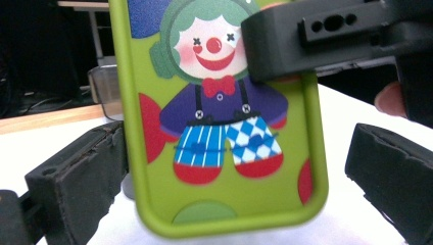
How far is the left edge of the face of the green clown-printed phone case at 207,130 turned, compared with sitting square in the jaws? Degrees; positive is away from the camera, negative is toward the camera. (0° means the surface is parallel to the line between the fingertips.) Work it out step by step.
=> Normal (right, down, forward): x=-0.03, y=0.05, z=-1.00
Line between the fingertips: x=1.00, y=0.00, z=0.00
Result: 2
